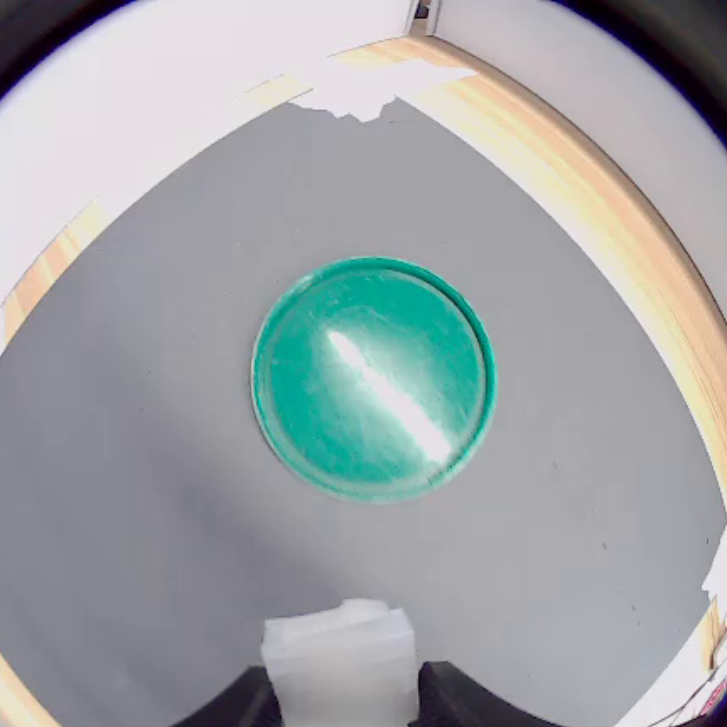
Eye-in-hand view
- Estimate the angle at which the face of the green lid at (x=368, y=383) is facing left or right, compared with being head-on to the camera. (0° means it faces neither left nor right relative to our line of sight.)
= 4° right
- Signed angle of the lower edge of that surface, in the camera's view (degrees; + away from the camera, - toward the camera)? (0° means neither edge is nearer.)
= -10
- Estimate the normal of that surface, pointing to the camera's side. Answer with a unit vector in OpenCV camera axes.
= (0.07, -0.21, -0.97)
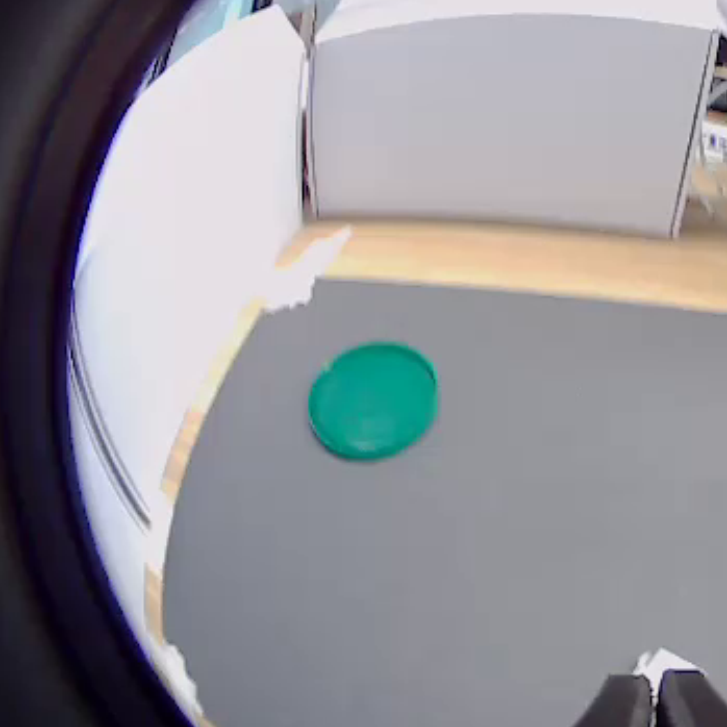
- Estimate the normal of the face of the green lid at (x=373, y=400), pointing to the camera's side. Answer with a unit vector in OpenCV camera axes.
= (-0.20, -0.73, -0.66)
